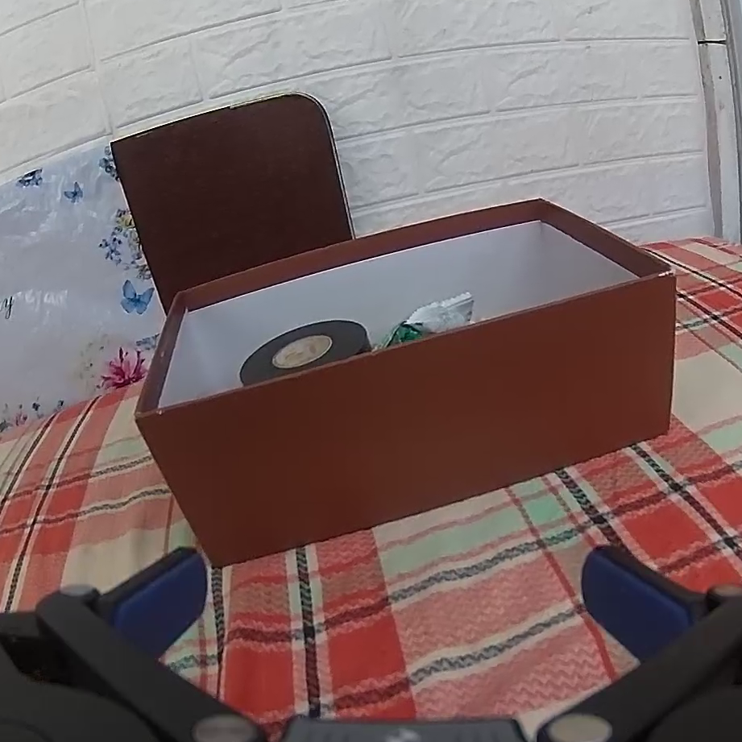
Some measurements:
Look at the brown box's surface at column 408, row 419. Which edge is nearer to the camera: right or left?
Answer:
The left edge.
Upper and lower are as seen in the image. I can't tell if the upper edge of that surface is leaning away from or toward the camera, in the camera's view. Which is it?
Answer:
Toward the camera.
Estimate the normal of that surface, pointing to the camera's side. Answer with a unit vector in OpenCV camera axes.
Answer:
[0.17, 0.47, -0.86]
